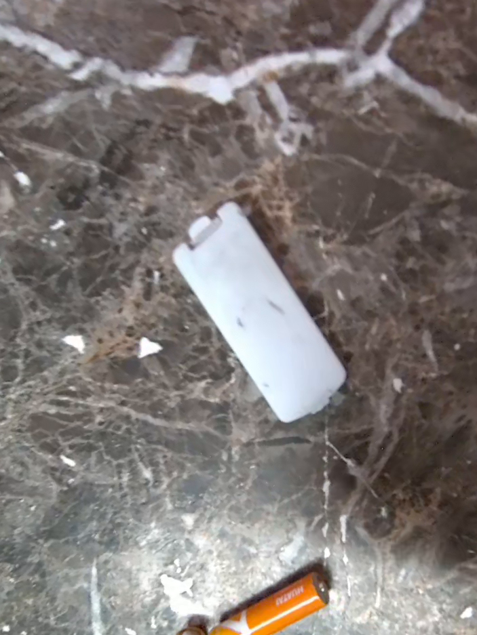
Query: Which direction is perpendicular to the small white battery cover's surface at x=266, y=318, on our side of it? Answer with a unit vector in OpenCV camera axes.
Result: [-0.26, 0.00, -0.96]
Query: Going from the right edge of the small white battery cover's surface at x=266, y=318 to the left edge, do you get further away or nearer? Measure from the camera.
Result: further away
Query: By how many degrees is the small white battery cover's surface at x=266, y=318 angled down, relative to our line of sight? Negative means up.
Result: 0
